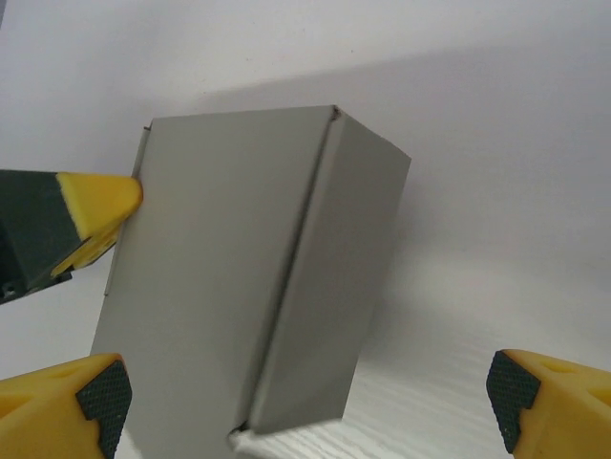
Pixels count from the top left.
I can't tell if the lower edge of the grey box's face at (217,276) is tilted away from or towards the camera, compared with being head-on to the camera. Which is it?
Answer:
Towards.
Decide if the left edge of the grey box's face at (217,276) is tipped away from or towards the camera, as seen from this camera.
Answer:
Away.
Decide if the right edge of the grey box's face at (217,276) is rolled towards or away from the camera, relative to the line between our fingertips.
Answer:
Towards.
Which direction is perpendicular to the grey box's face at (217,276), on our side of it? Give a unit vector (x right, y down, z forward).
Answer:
x=-0.67, y=-0.18, z=-0.72
